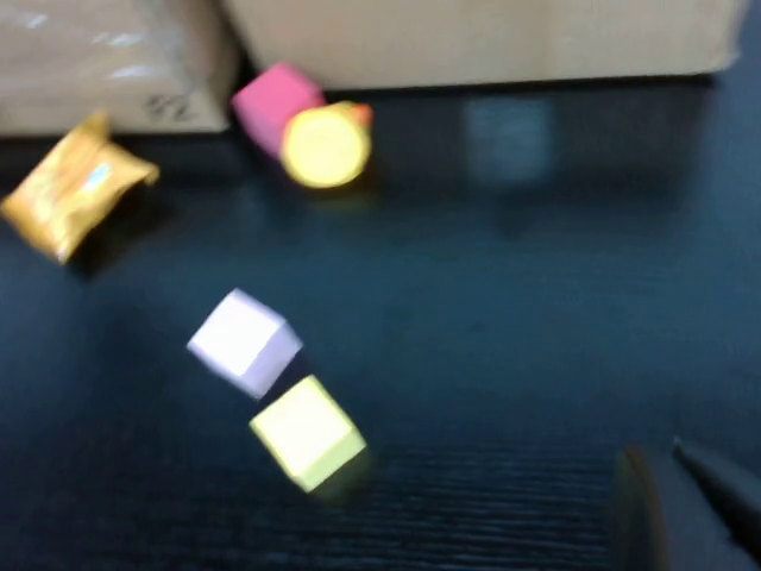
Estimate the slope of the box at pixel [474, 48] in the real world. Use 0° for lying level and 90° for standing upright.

1 degree.

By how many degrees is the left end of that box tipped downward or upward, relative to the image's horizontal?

1 degree downward.

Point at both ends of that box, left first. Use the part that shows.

[230, 53] and [741, 42]

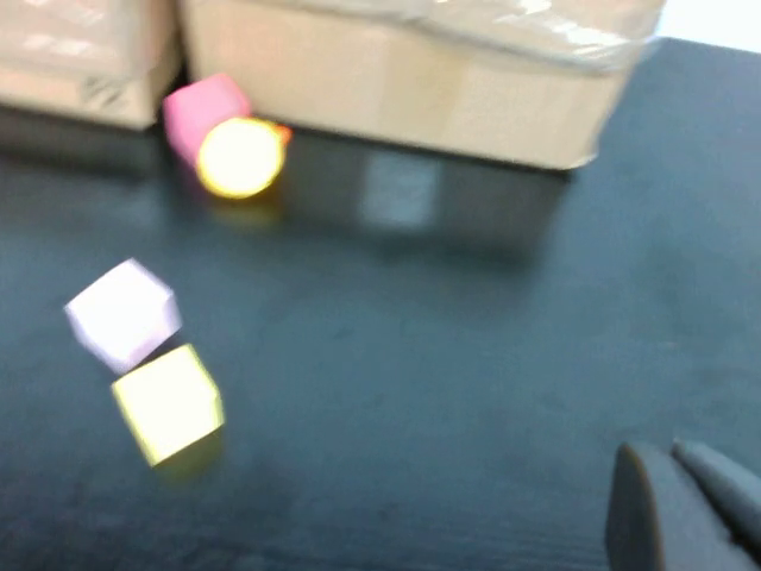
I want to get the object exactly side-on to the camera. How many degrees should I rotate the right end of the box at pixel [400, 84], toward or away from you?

Turn it 2 degrees away from me.

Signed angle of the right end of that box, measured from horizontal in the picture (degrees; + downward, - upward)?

11

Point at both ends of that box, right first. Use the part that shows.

[620, 125] and [177, 41]

